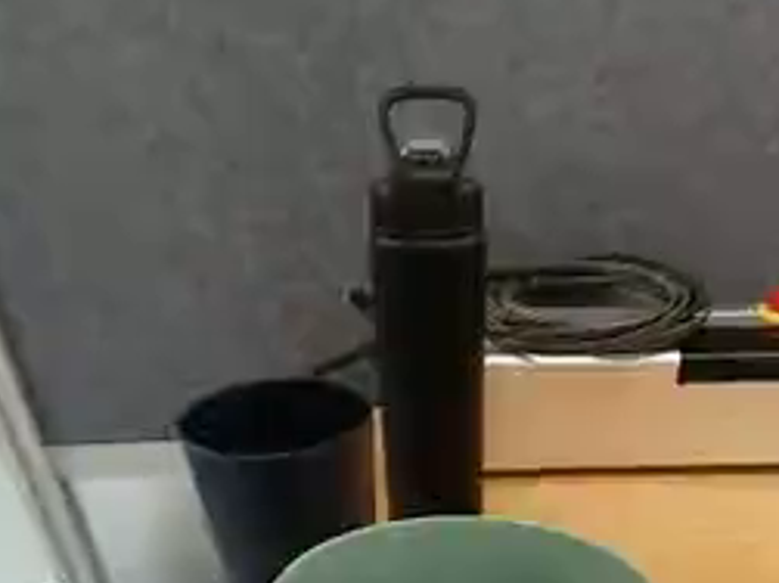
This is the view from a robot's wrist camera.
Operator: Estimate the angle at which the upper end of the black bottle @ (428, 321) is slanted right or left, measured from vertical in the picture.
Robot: 2° left
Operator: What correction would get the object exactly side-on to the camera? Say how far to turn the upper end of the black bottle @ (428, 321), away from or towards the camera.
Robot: Turn it 16° away from the camera
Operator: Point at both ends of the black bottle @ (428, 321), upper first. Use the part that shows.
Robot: (420, 85) and (434, 515)
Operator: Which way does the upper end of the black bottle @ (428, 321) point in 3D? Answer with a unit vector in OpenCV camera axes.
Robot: [-0.04, -0.97, -0.22]
